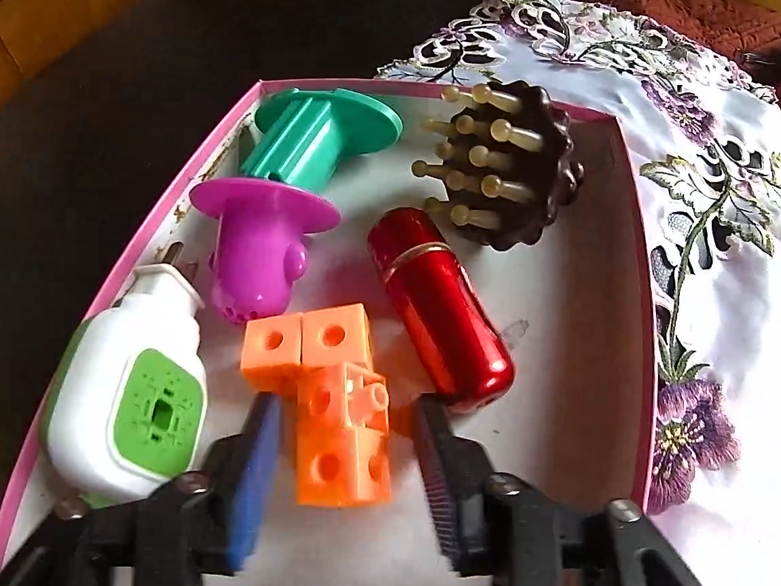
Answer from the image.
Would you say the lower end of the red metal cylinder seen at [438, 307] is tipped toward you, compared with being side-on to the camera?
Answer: Yes.
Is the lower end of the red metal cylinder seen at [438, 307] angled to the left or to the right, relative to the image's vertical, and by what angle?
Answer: To the right by 26°.
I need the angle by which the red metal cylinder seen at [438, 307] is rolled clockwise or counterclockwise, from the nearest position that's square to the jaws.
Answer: Counterclockwise by 26°.
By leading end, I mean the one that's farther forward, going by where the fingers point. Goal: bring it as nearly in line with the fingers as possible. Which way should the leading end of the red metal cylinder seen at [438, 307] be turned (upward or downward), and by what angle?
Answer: Turn it downward by 47°.
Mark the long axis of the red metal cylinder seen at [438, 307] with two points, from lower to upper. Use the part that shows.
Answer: [484, 405] and [389, 211]
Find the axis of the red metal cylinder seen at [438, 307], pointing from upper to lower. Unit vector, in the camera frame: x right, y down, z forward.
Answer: [0.38, 0.83, -0.41]
